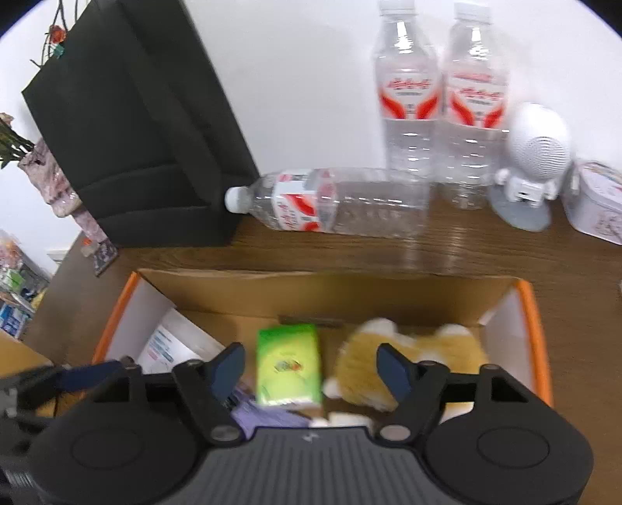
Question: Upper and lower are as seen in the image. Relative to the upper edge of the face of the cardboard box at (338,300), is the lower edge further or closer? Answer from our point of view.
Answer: Further.

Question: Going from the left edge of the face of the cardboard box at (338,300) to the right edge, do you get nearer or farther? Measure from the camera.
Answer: Nearer.

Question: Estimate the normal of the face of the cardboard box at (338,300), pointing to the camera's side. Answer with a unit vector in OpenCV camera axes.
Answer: x=-0.19, y=0.74, z=-0.64

